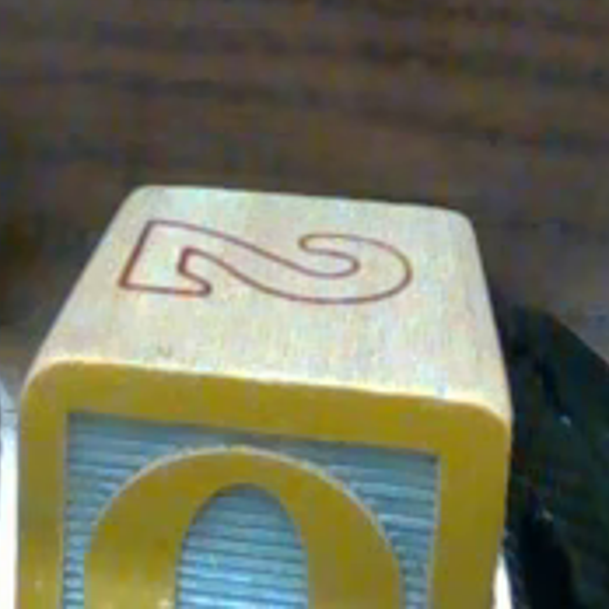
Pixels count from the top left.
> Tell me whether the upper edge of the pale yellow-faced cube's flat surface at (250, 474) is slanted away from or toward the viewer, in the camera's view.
Toward.
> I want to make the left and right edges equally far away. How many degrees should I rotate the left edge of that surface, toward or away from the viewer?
Turn it 5 degrees toward the viewer.
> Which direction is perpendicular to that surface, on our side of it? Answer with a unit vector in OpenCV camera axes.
(-0.03, 0.41, -0.91)
